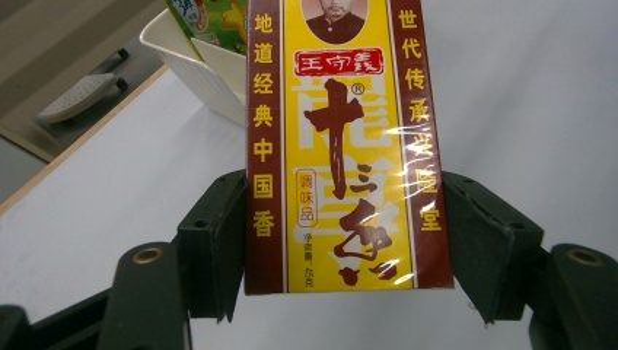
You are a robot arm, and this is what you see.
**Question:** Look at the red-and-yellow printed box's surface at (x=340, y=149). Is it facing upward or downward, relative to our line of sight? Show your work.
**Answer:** Normal (right, down, forward): [-0.02, -0.19, -0.98]
Result: up

